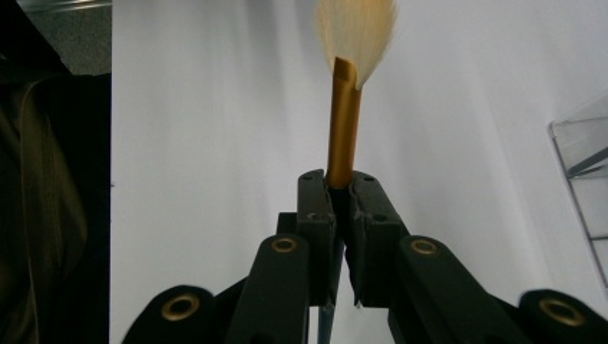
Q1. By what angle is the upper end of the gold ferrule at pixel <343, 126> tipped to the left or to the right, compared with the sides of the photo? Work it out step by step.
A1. Ends: upper <348, 59>; lower <338, 188>
Result: right by 4°

